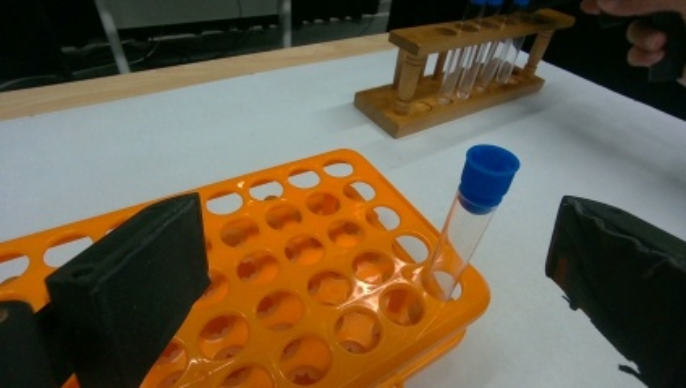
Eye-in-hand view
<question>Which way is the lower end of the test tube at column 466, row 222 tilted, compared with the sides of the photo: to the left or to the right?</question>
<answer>To the left</answer>
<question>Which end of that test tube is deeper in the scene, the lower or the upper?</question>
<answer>The lower end</answer>
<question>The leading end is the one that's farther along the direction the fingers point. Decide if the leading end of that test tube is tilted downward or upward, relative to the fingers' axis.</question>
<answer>Downward</answer>
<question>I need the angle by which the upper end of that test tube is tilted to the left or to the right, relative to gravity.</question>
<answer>To the left by 2 degrees</answer>
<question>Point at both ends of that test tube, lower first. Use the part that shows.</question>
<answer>column 433, row 296 and column 499, row 147</answer>
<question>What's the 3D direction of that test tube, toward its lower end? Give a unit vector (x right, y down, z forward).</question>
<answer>x=-0.05, y=0.72, z=0.69</answer>
